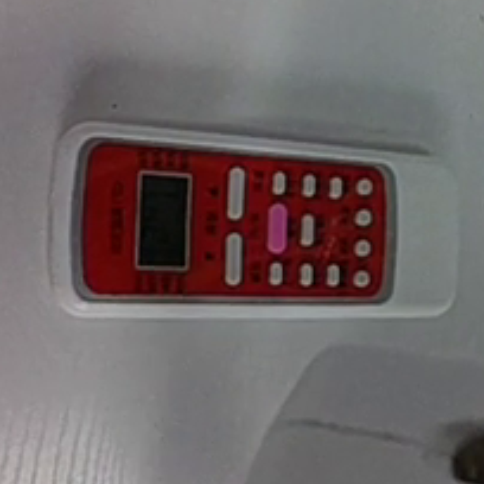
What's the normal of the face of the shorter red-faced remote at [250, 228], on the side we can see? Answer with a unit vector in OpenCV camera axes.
x=0.34, y=-0.02, z=-0.94

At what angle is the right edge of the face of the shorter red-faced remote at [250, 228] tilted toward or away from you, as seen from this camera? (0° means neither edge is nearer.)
away by 20°

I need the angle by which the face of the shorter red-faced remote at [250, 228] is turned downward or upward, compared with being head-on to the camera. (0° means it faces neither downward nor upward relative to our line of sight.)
up by 2°

